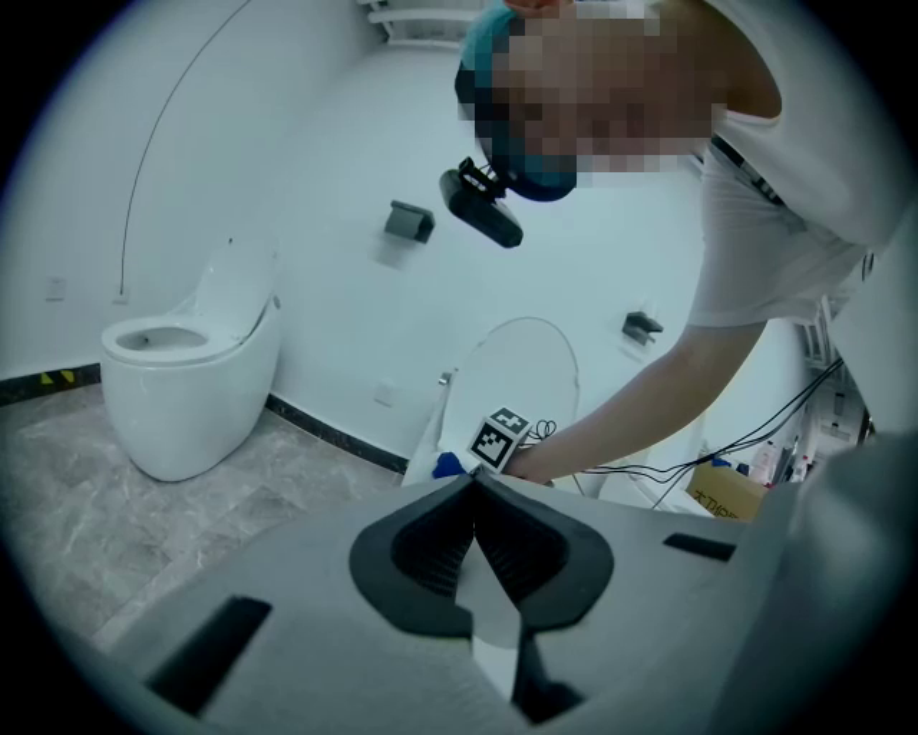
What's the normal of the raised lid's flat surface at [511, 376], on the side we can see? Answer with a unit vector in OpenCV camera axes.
[0.03, -0.09, -1.00]
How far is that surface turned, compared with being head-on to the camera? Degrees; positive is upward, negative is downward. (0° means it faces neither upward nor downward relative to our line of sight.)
3
